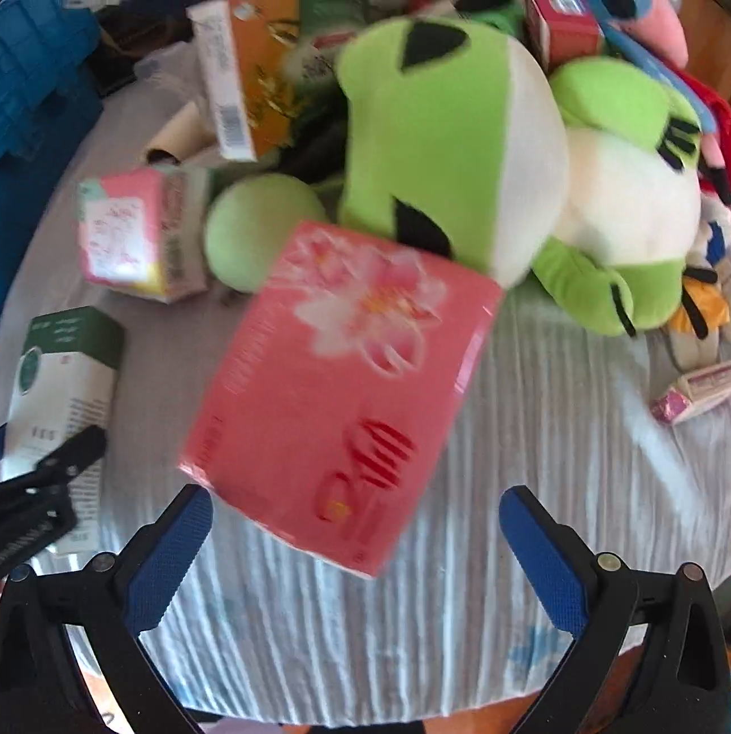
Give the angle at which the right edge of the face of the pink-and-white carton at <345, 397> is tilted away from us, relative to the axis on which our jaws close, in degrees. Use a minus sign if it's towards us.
-5
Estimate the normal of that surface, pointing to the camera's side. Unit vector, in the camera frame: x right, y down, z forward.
[-0.07, -0.22, -0.97]
